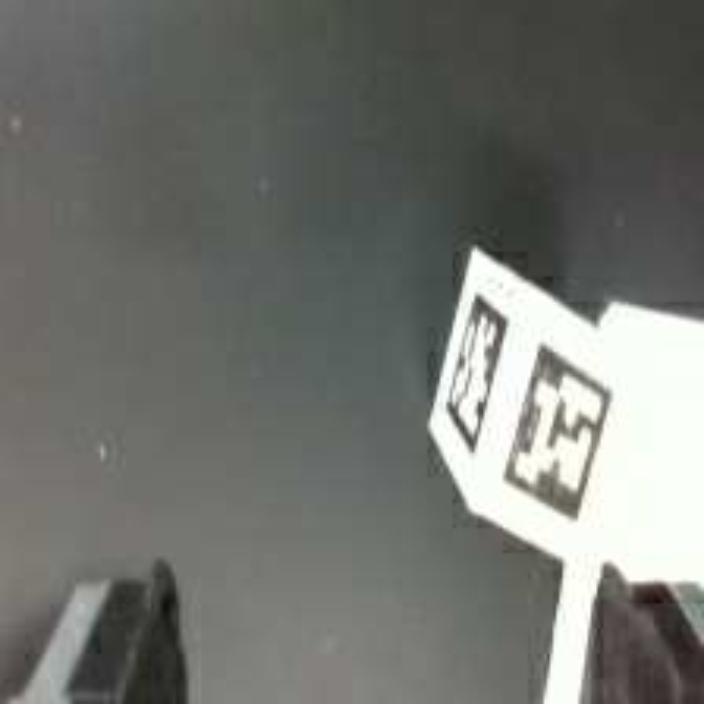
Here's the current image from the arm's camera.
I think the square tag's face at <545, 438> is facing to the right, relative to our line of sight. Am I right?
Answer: yep
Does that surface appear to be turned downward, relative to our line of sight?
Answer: yep
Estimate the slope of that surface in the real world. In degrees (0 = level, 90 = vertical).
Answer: 0°
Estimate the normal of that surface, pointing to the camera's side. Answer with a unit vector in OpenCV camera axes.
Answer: [0.15, 0.25, -0.96]
